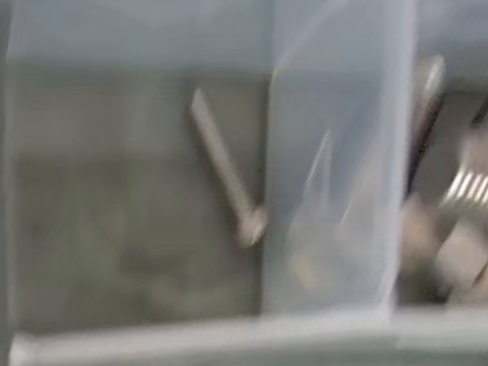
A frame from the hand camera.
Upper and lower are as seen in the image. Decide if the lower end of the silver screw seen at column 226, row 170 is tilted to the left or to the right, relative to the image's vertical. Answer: to the right
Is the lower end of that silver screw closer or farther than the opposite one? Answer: closer
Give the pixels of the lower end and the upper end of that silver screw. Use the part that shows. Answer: column 259, row 242 and column 190, row 92
